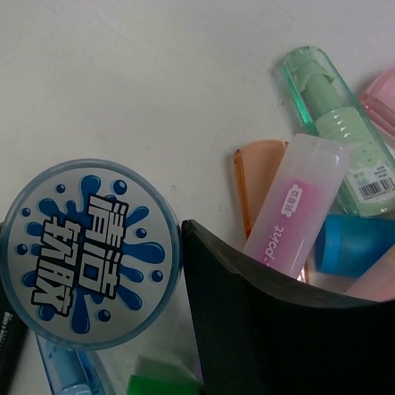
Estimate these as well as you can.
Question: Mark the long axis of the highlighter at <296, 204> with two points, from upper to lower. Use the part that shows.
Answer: <325, 139> and <268, 266>

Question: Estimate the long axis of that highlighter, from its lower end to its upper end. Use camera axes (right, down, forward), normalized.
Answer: [0.37, -0.92, -0.07]

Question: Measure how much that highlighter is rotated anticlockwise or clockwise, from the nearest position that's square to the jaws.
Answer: clockwise by 28 degrees

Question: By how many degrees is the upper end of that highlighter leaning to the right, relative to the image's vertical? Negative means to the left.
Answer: 24

